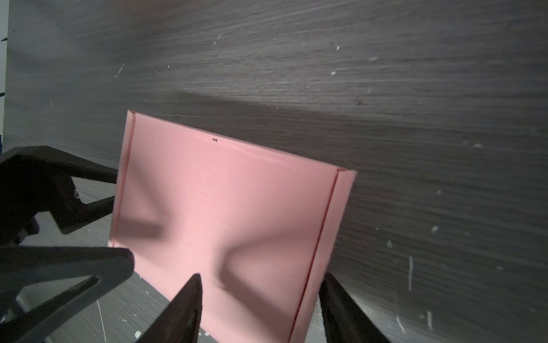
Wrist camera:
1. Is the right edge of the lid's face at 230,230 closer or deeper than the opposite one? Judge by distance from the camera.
Closer
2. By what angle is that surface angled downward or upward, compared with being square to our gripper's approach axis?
Up by 27 degrees
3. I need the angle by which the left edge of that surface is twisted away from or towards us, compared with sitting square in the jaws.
Away by 26 degrees
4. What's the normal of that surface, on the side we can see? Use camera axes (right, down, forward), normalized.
(-0.37, -0.01, -0.93)
